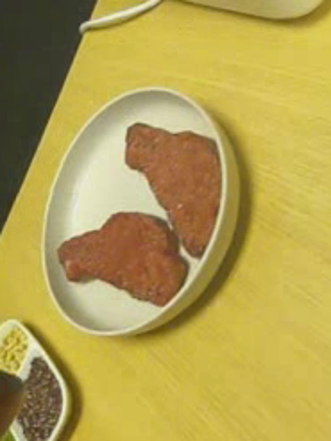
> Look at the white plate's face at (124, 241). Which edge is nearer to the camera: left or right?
right
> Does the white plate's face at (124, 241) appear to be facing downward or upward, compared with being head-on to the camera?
up
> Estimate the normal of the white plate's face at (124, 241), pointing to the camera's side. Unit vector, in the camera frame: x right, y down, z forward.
[-0.66, -0.25, -0.71]
